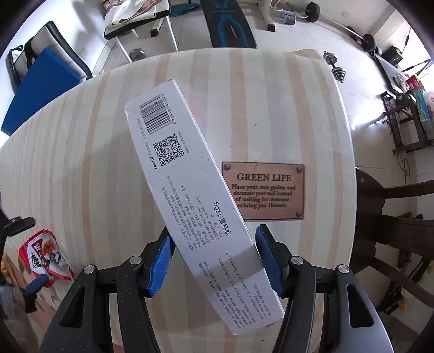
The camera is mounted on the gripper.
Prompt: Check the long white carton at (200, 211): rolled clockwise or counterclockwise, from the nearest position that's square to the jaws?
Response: CCW

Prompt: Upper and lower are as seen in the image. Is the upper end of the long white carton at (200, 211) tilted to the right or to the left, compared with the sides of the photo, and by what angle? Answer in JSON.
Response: {"direction": "left", "degrees": 24}

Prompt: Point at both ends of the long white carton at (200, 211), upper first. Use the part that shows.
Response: (150, 87) and (260, 329)

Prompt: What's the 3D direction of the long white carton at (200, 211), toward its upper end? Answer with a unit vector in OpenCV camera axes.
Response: x=-0.41, y=-0.91, z=0.09

